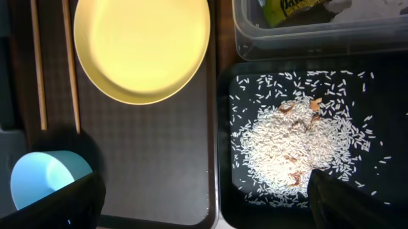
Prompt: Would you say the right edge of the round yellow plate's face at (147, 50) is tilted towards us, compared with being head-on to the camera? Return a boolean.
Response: true

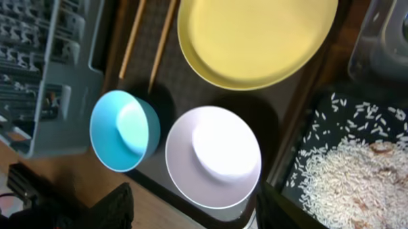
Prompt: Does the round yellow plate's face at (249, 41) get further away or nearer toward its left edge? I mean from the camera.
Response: further away

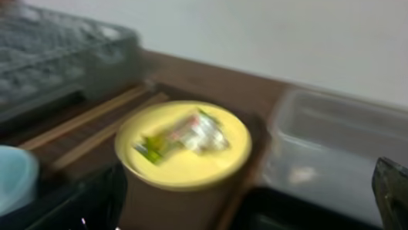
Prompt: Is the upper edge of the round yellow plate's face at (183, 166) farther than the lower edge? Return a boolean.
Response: true

